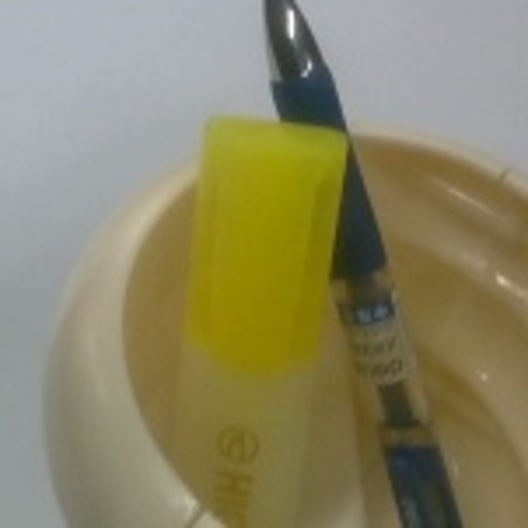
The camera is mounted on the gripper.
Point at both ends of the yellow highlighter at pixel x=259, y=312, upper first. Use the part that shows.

x=279, y=121 and x=237, y=527

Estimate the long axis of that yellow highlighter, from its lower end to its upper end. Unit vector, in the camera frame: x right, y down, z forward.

x=0.11, y=-0.92, z=-0.37

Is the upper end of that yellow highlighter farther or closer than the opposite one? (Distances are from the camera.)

Closer

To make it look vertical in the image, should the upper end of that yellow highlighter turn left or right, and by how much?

Turn it left by 6 deg

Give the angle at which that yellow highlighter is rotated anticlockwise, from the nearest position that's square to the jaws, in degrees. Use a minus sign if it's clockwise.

-4

